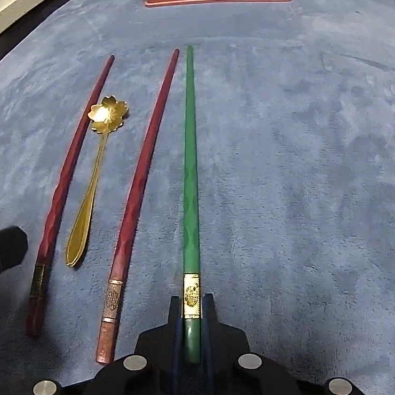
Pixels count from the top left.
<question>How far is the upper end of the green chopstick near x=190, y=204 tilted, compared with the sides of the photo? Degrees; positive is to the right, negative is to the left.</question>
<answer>-1</answer>
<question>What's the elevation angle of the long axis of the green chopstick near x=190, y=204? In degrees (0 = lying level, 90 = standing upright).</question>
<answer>1 degree</answer>
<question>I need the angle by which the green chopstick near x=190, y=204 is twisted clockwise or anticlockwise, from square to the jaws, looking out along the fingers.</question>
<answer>1 degree anticlockwise</answer>
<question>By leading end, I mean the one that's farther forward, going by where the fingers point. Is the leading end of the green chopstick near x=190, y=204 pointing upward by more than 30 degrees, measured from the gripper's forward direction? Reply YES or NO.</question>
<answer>YES</answer>
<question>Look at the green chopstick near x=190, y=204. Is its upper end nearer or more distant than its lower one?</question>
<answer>more distant</answer>
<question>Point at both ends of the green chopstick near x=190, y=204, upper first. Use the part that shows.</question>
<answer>x=189, y=46 and x=192, y=363</answer>
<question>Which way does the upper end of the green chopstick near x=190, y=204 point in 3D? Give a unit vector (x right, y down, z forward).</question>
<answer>(-0.02, -0.84, 0.55)</answer>
